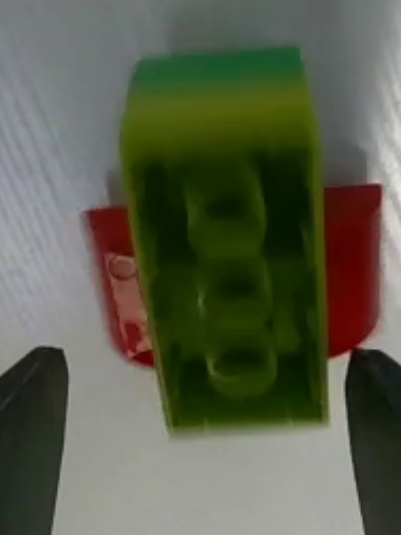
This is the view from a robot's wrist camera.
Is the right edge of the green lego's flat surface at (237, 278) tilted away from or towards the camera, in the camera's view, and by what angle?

towards the camera by 1°

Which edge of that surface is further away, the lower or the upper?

the lower edge

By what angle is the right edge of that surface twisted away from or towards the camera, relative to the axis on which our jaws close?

towards the camera by 3°

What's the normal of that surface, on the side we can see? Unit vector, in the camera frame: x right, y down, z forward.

x=-0.06, y=0.43, z=-0.90

